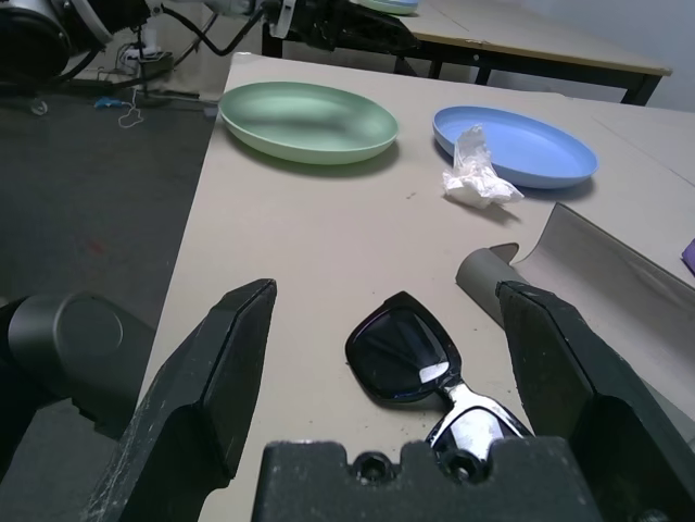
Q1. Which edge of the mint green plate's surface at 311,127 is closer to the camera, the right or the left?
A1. Left.

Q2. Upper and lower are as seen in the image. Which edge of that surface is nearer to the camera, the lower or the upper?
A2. Lower.

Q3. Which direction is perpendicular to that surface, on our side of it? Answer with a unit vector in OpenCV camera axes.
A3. [0.18, -0.76, -0.62]

